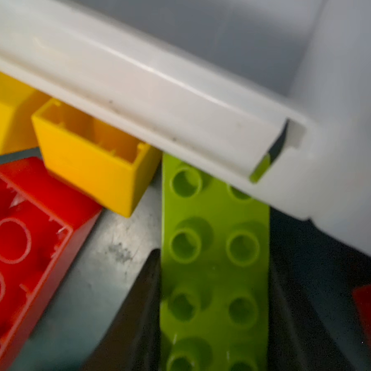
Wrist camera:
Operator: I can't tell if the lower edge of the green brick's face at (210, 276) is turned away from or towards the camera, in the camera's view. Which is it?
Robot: Away
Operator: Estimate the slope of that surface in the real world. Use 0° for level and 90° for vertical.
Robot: 11°
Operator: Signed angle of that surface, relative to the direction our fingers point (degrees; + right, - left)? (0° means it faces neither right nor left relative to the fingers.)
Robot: 0
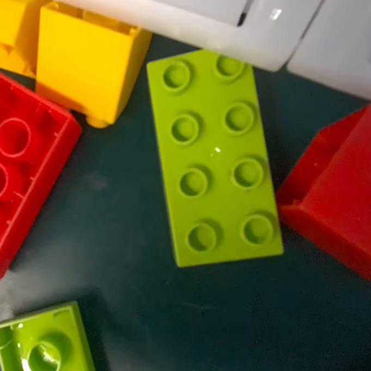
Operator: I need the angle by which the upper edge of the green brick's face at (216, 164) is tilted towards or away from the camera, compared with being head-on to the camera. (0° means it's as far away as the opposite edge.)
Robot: Away by 8°
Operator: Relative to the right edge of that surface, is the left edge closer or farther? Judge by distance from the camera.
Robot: Closer
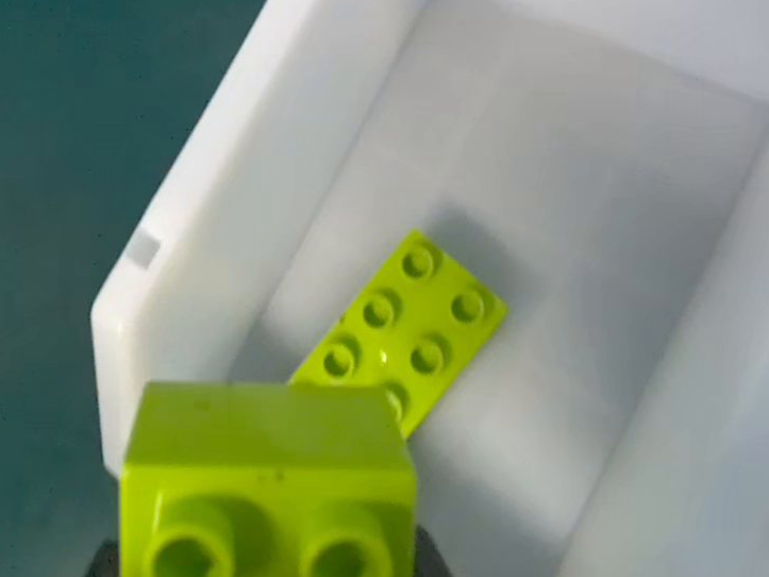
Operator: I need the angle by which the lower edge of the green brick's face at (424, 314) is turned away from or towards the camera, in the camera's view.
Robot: Towards by 2°
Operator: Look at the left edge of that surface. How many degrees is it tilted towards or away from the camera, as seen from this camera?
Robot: Towards by 4°
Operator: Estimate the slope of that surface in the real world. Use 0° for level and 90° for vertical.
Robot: 9°
